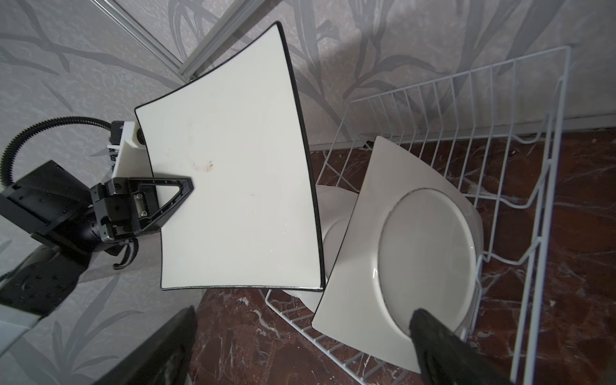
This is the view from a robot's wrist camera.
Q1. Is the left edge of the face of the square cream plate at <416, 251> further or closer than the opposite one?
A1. closer

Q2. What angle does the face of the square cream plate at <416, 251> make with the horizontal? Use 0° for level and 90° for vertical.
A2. 66°

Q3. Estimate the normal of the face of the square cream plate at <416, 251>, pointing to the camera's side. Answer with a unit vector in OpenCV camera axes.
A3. x=0.40, y=-0.12, z=-0.91

